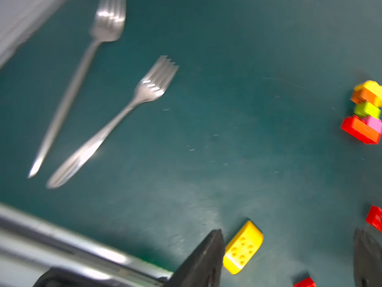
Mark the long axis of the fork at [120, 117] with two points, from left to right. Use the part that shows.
[48, 188] and [175, 63]
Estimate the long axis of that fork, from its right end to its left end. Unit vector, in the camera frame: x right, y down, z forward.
x=-0.64, y=0.77, z=0.07
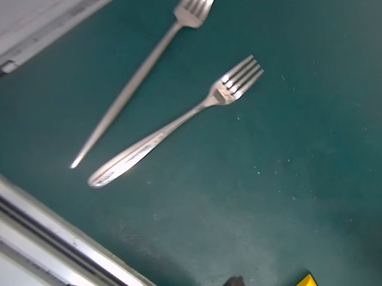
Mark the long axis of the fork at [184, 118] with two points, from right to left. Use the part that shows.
[260, 65] and [89, 185]
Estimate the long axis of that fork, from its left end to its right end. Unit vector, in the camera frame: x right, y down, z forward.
x=0.78, y=-0.62, z=-0.04
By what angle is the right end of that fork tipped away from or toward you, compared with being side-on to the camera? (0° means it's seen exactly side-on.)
toward me by 1 degree
